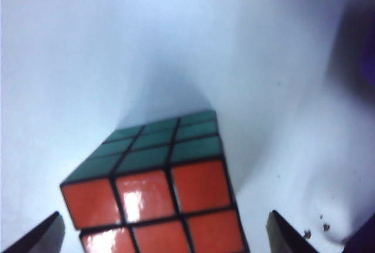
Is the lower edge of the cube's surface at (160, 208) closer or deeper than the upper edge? deeper
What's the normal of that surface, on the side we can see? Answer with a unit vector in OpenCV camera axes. (-0.05, 0.31, -0.95)
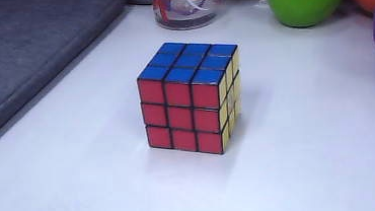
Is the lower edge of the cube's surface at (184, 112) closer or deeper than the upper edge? deeper
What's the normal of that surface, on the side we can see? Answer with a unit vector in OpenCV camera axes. (-0.30, 0.52, -0.80)
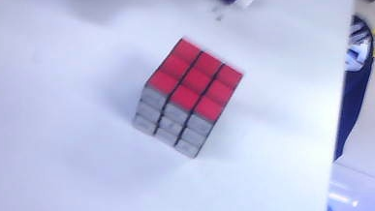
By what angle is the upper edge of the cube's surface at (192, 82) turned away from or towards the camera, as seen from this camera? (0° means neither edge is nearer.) 32° away from the camera
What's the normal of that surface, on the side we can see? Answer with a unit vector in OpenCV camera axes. (0.19, -0.47, -0.86)
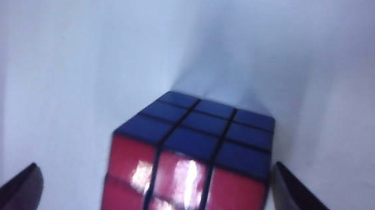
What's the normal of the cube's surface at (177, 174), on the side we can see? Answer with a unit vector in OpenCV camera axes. (-0.34, 0.25, -0.91)
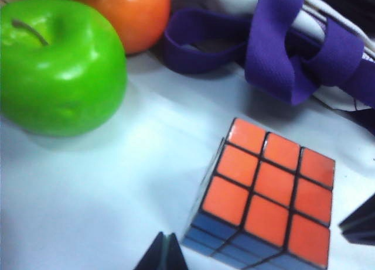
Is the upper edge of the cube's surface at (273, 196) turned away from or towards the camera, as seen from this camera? away from the camera
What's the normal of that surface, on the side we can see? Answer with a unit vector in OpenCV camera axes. (0.15, -0.52, -0.84)
